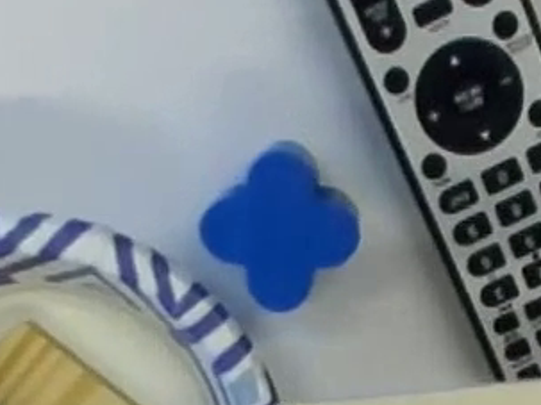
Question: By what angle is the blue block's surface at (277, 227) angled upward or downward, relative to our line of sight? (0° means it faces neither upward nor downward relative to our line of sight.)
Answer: 8 degrees downward

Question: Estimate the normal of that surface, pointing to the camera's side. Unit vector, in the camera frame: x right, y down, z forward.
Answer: (-0.06, 0.13, -0.99)

